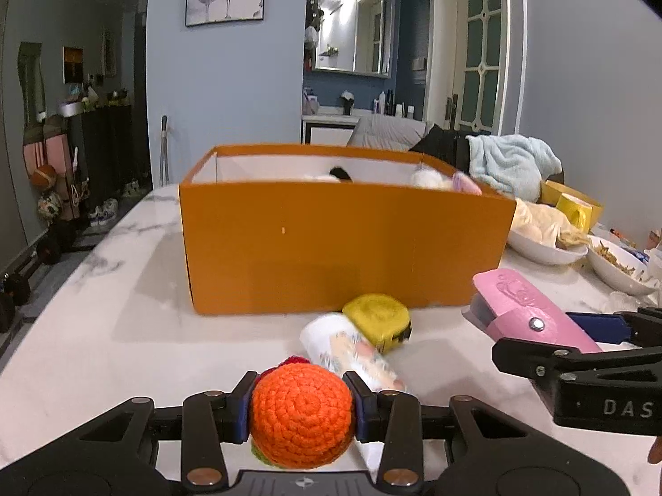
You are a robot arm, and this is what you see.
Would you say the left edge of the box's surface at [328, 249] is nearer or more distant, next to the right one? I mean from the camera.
nearer
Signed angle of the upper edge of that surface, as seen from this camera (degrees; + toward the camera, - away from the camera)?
26
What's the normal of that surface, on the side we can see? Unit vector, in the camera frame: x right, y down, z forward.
x=0.18, y=0.43, z=-0.89
